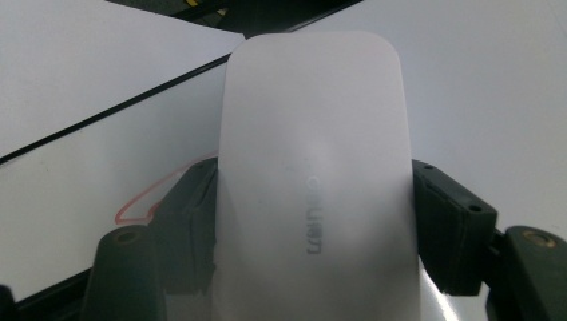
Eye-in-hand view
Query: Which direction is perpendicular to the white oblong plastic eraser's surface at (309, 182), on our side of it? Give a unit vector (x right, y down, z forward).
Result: (-0.07, -0.20, -0.98)
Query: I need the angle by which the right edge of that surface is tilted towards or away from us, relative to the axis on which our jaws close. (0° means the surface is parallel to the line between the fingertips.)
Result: towards by 4 deg
